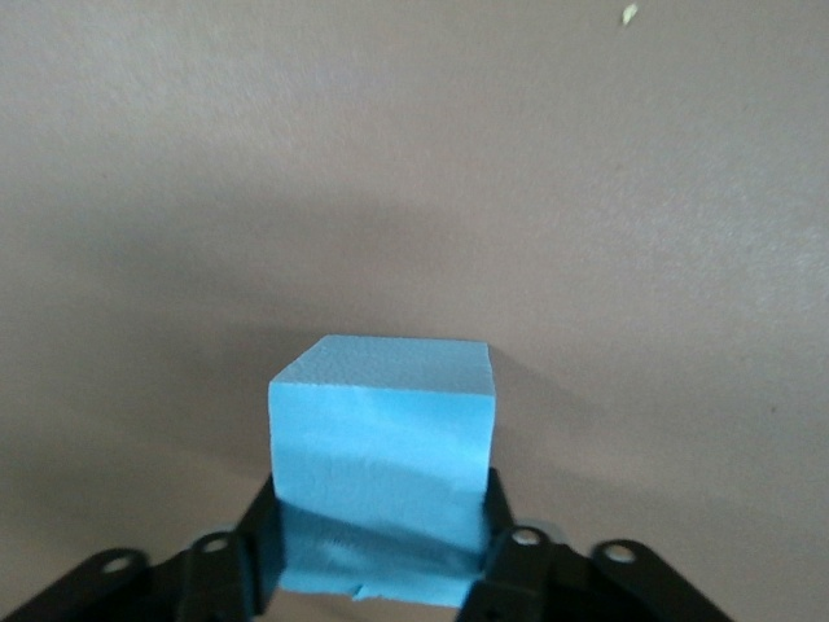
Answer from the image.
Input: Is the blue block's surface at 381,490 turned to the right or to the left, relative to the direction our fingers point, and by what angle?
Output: 4 deg to the left
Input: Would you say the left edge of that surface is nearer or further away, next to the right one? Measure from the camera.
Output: Further away
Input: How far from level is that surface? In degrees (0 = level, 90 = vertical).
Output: 2 deg
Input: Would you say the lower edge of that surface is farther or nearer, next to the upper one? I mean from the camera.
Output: Farther
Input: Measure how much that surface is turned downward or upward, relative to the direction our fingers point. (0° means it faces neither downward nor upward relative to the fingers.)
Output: 4 deg downward
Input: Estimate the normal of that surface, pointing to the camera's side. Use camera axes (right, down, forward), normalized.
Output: [-0.07, 0.18, -0.98]
